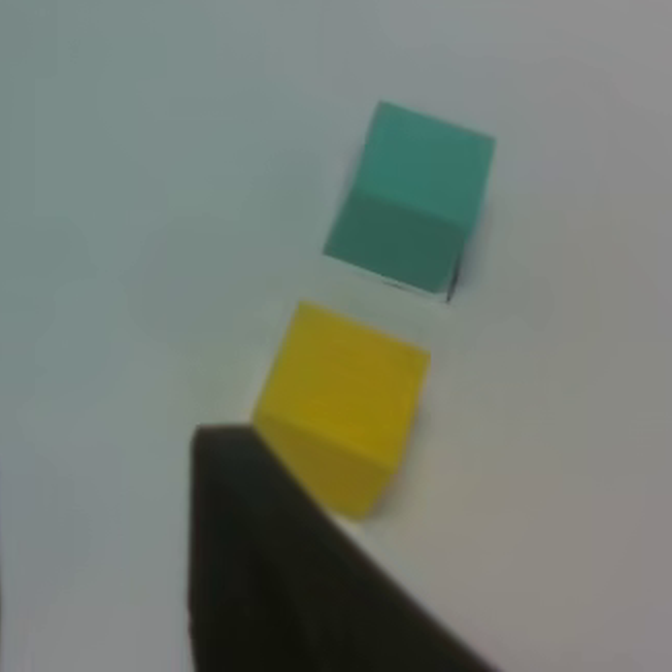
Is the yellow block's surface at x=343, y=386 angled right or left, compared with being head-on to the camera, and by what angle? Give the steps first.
Normal (right, down, forward): x=0.25, y=-0.48, z=-0.84
Result: 16 degrees right.

